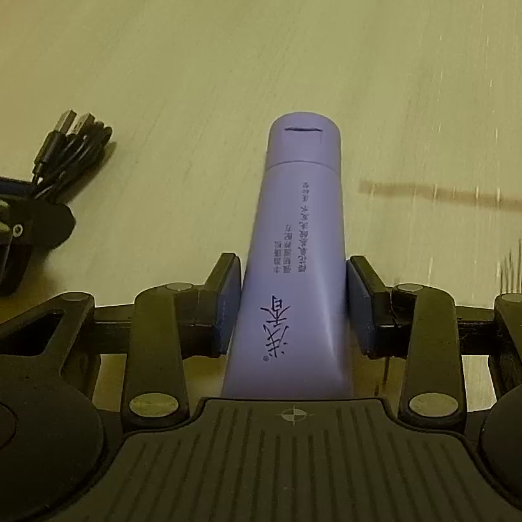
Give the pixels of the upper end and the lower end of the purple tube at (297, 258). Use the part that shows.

(309, 112) and (285, 404)

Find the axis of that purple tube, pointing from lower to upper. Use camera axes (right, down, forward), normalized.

(0.12, -0.84, 0.54)

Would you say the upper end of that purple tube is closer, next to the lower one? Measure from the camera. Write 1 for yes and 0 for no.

0

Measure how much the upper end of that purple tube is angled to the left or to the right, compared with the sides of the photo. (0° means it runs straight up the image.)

Right by 5°.

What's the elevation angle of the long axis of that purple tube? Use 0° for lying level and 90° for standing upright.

9°.

